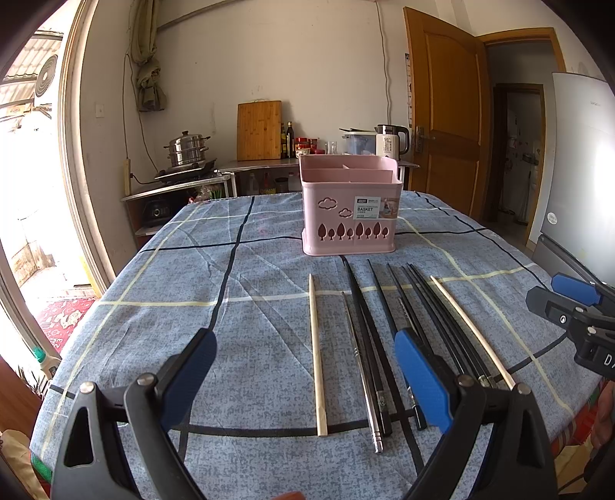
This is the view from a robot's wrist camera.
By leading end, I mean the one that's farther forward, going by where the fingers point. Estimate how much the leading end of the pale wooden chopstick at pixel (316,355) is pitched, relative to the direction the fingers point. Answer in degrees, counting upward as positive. 16
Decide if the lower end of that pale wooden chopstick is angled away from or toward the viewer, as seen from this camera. Toward the viewer
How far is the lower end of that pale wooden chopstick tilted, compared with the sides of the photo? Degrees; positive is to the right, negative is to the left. 4
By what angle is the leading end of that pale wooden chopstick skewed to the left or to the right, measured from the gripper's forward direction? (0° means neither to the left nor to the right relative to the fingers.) 1° to the left
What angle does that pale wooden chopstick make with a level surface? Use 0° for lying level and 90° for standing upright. 0°
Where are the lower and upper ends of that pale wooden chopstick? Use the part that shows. (322,436) and (310,273)
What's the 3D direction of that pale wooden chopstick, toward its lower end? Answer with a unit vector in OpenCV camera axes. (0.03, 0.47, -0.88)
